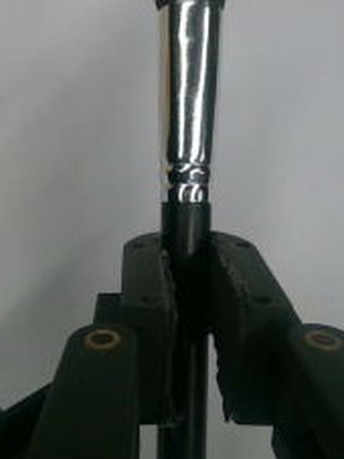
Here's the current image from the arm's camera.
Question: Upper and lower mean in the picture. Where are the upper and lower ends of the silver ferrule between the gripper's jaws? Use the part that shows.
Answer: (191, 0) and (184, 201)

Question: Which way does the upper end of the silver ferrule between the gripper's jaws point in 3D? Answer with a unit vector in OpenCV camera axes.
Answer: [0.03, -1.00, -0.07]

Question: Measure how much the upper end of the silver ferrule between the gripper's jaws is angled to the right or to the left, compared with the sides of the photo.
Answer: 2 degrees right

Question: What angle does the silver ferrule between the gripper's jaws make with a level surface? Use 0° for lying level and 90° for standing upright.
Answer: 19 degrees

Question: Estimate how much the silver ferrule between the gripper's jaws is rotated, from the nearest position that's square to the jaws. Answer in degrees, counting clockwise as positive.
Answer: 2

